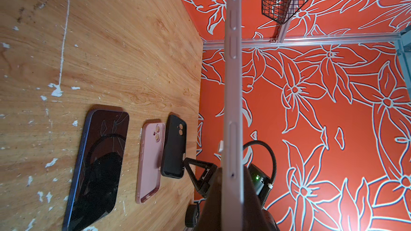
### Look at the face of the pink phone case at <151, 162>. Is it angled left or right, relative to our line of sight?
right

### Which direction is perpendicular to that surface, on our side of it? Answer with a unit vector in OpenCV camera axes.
x=0.96, y=0.03, z=-0.26

